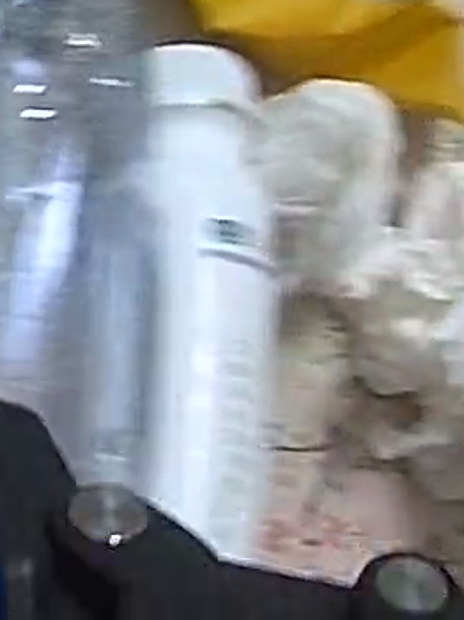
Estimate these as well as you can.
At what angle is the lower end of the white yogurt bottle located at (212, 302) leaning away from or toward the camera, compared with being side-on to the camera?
20 degrees toward the camera
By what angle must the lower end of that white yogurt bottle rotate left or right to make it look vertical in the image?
0 degrees
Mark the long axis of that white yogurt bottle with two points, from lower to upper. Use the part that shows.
(201, 562) and (199, 40)
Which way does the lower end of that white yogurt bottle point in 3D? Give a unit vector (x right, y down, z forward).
(0.04, 0.95, -0.31)
